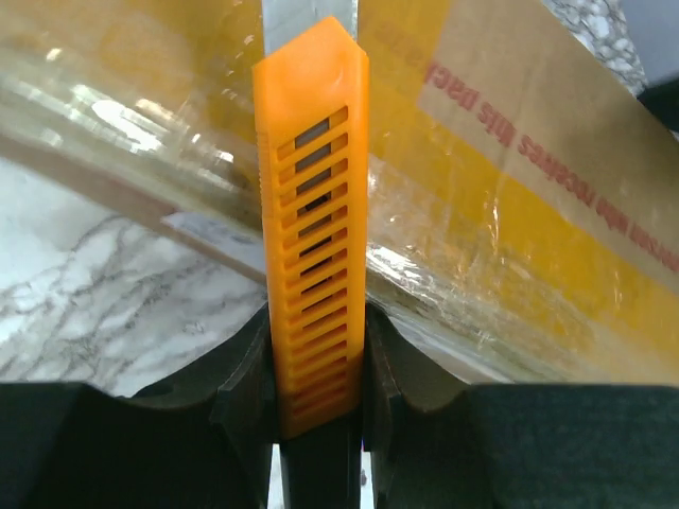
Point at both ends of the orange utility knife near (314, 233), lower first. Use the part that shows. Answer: (318, 438) and (311, 16)
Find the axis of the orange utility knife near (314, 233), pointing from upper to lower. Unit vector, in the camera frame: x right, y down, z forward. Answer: x=-0.01, y=0.92, z=0.38
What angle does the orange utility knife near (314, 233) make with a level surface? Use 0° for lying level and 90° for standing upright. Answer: 25 degrees
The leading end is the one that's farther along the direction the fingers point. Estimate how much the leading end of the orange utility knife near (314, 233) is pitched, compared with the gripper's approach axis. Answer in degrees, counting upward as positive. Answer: 63
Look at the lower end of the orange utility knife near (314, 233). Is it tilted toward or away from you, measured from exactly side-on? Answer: away
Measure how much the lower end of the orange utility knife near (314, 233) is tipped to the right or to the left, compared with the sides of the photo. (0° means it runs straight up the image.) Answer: 1 degree right
